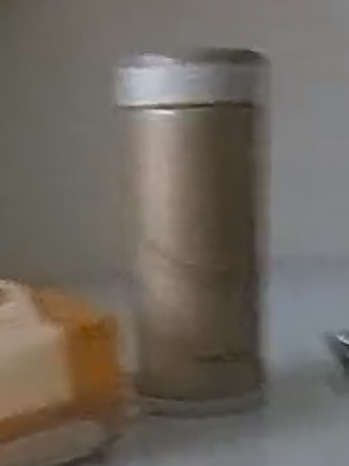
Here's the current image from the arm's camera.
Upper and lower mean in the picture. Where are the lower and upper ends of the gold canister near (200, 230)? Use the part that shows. (203, 412) and (199, 50)
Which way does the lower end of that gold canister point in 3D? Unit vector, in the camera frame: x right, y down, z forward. x=0.04, y=1.00, z=0.08
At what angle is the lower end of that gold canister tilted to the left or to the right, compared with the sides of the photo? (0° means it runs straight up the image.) 1 deg to the right
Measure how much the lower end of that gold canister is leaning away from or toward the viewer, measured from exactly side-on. 4 deg away from the viewer
